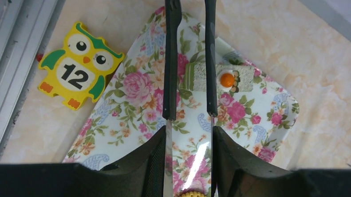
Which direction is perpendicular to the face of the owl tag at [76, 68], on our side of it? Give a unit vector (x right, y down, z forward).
(0.20, 0.11, -0.97)
